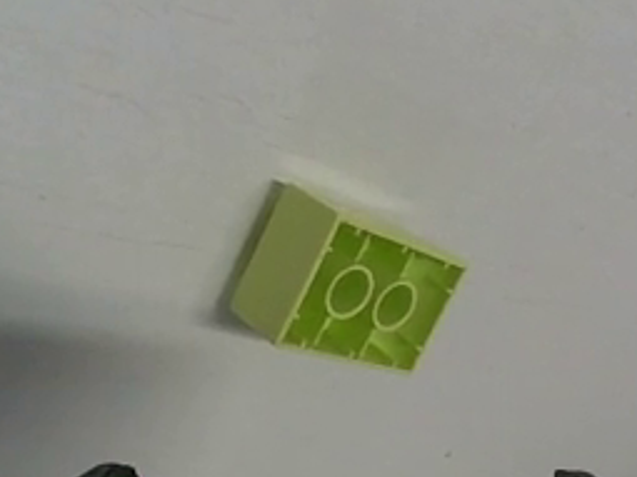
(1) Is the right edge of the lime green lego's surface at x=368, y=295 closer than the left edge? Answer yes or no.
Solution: no
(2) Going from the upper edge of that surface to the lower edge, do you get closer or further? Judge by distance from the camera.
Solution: further
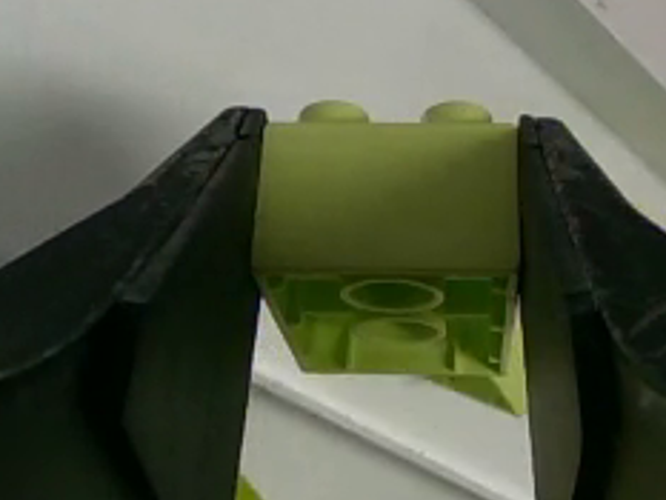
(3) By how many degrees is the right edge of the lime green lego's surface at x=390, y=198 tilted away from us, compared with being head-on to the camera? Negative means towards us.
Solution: -1
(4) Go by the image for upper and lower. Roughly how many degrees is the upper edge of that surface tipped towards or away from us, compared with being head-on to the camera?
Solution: away by 17 degrees
